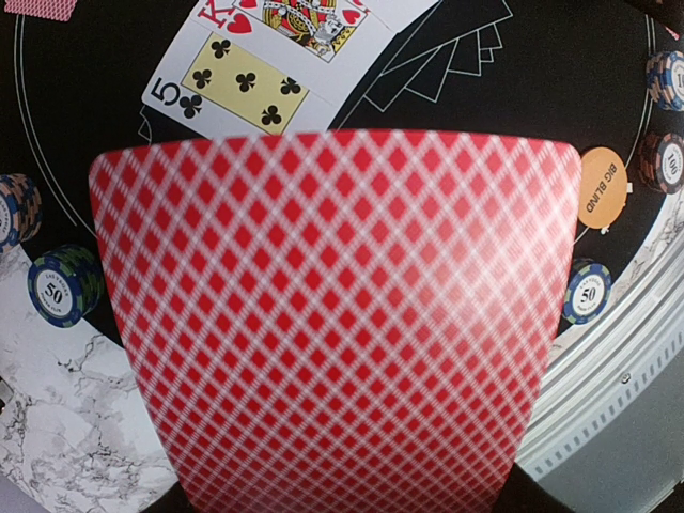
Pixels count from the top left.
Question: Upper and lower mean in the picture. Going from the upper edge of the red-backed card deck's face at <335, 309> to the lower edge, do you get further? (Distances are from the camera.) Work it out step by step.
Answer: Normal (right, down, forward): [0.03, 0.27, -0.96]
Result: Yes

